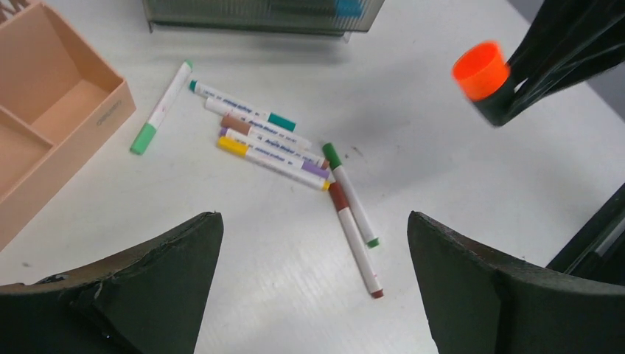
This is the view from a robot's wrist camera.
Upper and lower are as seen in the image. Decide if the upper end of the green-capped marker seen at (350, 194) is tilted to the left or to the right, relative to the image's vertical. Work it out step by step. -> Ends: upper (326, 143); lower (374, 246)
Result: To the left.
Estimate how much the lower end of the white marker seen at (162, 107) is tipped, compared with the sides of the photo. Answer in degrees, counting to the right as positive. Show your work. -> Ends: lower (134, 153); upper (191, 61)
Result: -32
